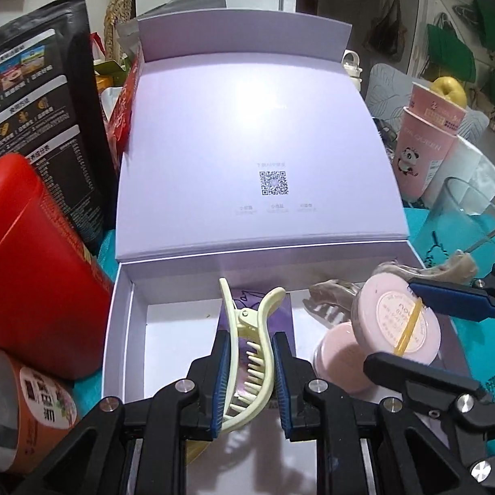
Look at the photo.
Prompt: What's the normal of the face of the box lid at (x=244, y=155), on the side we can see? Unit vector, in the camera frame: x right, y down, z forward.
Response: x=0.09, y=-0.23, z=-0.97

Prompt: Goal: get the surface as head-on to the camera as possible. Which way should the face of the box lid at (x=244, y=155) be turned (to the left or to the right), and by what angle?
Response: turn it 5 degrees to the left

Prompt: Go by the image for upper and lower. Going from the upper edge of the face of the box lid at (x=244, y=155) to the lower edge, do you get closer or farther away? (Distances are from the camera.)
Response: closer

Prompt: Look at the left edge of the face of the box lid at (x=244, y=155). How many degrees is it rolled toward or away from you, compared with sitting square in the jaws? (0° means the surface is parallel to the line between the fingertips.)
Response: 4 degrees toward me

